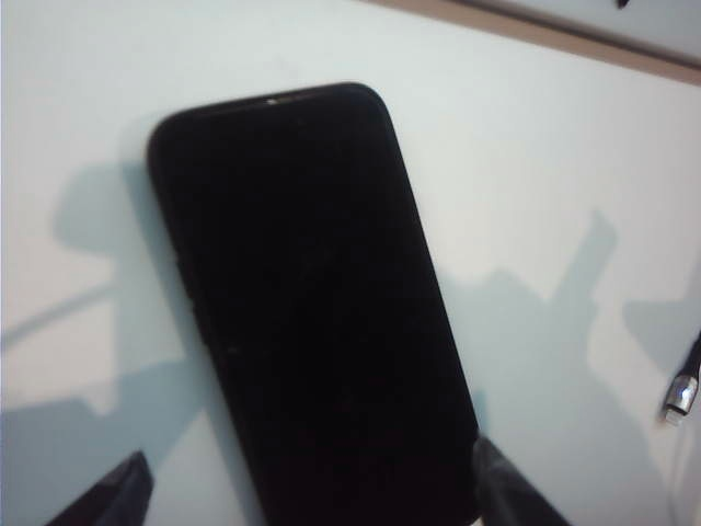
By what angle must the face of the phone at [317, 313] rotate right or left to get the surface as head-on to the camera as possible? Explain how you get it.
Normal (right, down, forward): [0.45, -0.03, -0.89]
Result: turn it 23 deg left
